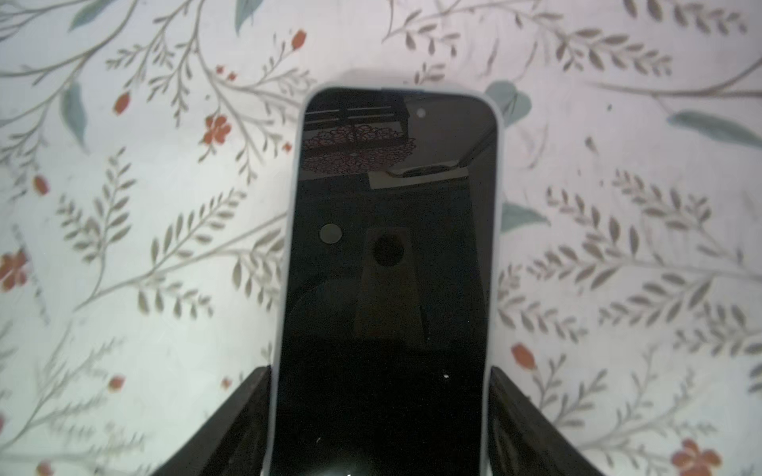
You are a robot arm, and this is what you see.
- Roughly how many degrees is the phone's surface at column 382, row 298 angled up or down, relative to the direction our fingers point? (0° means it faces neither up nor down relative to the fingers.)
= 32° up
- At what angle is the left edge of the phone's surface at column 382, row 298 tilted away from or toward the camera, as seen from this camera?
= 2° away from the camera
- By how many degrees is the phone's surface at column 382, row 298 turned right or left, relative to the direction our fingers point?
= 3° left
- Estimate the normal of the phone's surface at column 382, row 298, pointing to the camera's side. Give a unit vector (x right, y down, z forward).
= [-0.03, -0.06, -1.00]
